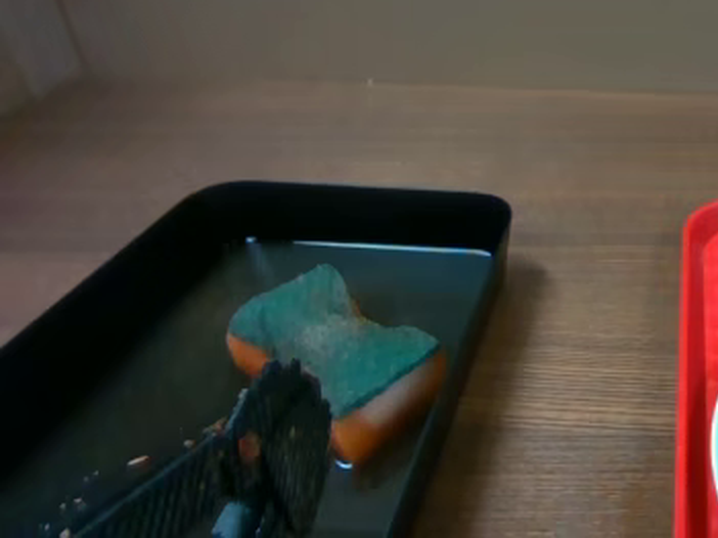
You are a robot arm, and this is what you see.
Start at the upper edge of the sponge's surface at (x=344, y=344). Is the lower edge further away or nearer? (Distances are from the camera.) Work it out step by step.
Normal (right, down, forward): x=-0.20, y=-0.73, z=-0.65
Result: Nearer.

